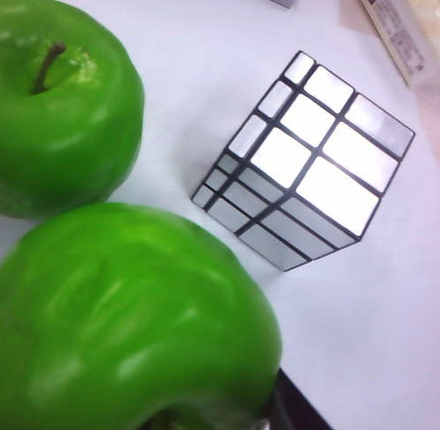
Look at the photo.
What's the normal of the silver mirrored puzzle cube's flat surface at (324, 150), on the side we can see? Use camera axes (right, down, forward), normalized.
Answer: [0.29, -0.30, -0.91]
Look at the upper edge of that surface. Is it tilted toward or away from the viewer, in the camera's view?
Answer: Away.
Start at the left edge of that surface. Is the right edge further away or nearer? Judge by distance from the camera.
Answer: Further away.
